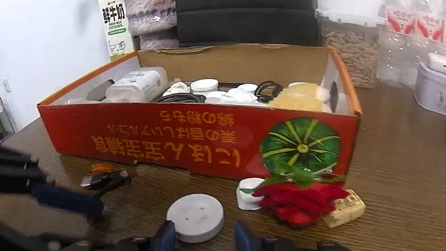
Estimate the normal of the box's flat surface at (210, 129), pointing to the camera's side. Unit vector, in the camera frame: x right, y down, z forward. (-0.28, 0.51, -0.81)
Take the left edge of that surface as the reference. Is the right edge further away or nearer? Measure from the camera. nearer
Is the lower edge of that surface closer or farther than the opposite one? farther
